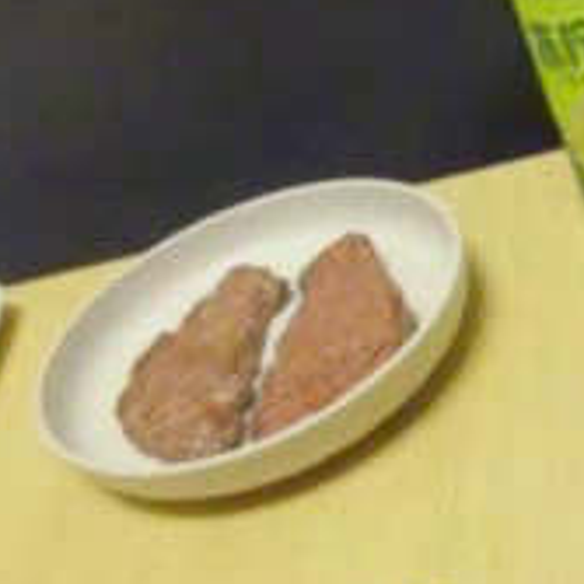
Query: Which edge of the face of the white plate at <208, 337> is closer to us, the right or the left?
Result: The right edge.
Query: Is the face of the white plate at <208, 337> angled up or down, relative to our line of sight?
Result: Up.
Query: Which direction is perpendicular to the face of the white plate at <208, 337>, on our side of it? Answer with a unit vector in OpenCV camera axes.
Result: (-0.44, -0.75, -0.50)
